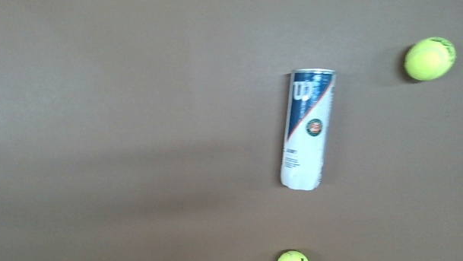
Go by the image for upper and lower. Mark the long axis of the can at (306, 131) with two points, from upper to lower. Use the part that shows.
(313, 68) and (300, 190)
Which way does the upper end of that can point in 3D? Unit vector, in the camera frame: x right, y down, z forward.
x=0.03, y=-0.99, z=-0.12
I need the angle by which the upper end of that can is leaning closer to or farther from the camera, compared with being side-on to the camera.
closer by 7°
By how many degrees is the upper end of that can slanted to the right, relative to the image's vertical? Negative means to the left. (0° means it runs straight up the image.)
6
